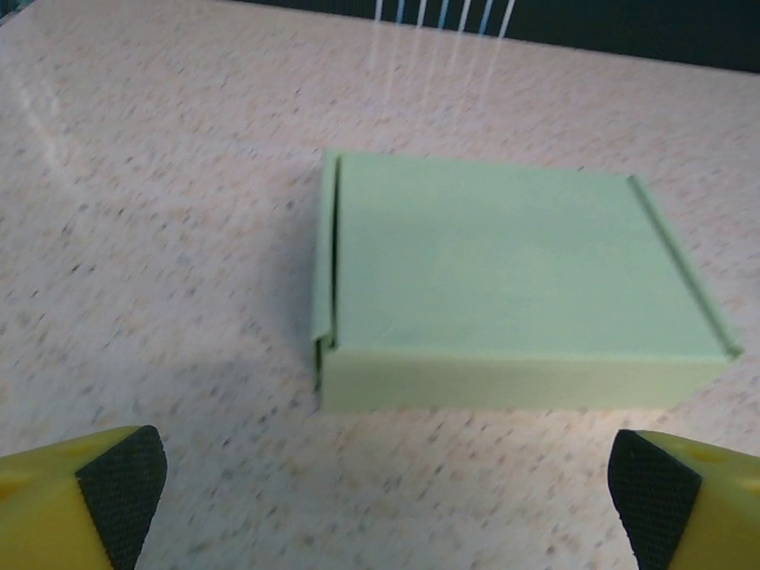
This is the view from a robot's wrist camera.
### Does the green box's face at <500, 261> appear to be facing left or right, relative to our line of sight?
Right

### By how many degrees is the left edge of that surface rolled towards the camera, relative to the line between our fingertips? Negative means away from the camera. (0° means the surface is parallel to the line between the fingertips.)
8

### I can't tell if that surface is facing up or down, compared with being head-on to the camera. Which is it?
Up

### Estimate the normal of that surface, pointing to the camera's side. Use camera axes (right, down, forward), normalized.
[0.13, -0.61, -0.78]

